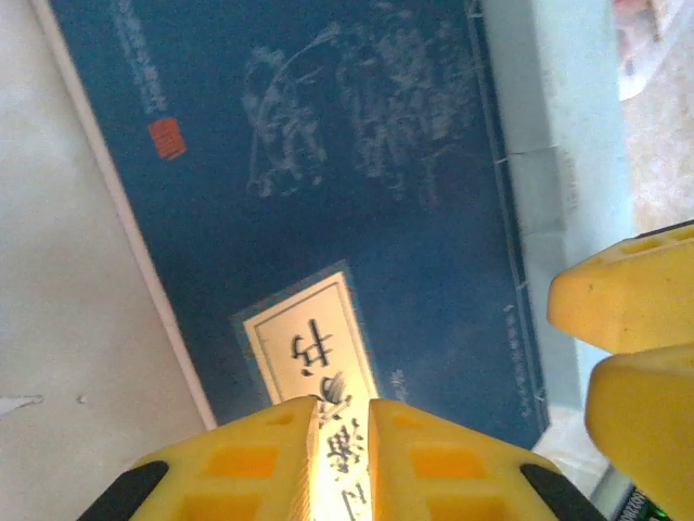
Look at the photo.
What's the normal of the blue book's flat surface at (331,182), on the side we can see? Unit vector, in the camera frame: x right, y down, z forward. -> [0.63, 0.03, -0.77]
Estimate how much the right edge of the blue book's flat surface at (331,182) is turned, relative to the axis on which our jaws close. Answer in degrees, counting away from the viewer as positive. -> 39
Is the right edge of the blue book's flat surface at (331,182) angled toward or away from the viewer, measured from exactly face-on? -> Away from the viewer
